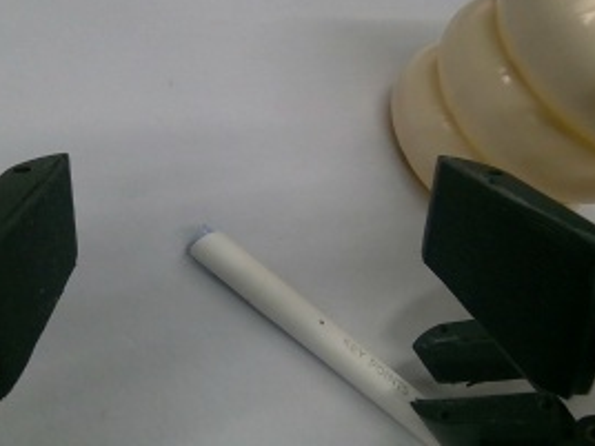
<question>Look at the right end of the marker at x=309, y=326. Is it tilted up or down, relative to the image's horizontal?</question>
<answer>down</answer>
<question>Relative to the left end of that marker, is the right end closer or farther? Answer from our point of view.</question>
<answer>farther</answer>
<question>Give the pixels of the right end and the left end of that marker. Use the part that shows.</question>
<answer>x=442, y=435 and x=198, y=235</answer>
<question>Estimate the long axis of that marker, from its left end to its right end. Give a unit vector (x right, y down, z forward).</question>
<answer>(0.77, 0.63, 0.15)</answer>
